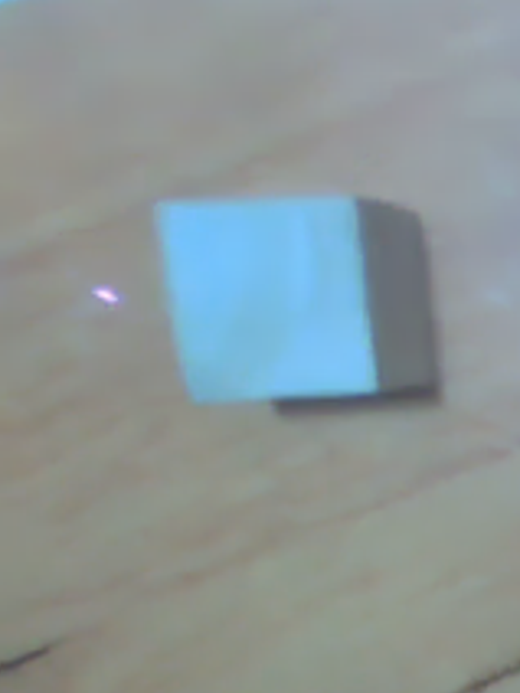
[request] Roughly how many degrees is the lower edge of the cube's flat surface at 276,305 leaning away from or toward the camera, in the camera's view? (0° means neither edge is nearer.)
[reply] Away by 2°
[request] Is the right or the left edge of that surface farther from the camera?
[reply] Left
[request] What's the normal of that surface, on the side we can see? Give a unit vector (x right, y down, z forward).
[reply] (-0.36, 0.06, -0.93)
